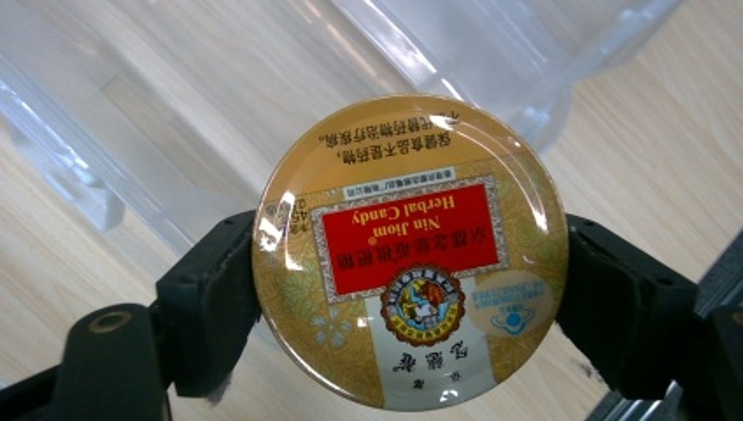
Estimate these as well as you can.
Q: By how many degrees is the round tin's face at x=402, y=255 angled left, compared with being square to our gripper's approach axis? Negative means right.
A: -2
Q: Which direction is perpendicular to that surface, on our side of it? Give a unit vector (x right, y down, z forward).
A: [0.04, 0.02, -1.00]
